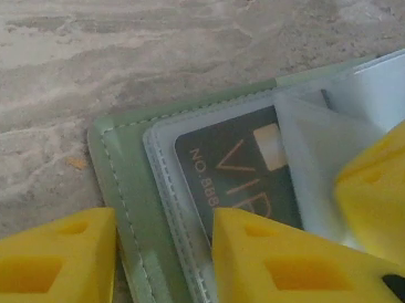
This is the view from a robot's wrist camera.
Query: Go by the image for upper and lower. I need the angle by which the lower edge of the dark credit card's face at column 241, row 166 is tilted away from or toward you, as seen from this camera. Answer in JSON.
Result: {"direction": "toward", "degrees": 12}
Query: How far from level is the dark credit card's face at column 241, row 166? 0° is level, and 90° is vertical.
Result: 3 deg.
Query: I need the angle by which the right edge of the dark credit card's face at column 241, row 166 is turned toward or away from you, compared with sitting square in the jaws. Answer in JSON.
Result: {"direction": "away", "degrees": 20}
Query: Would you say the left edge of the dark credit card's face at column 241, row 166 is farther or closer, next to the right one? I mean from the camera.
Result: Closer.
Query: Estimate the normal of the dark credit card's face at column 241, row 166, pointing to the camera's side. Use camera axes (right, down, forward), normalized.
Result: [0.42, -0.20, -0.89]
